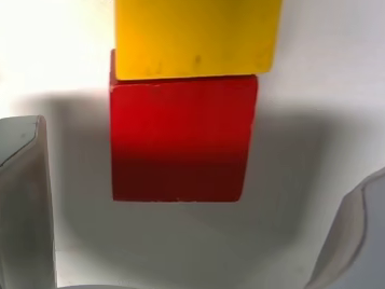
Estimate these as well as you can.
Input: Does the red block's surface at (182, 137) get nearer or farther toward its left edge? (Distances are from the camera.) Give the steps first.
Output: Normal (right, down, forward): (0.16, 0.44, -0.88)
Result: nearer
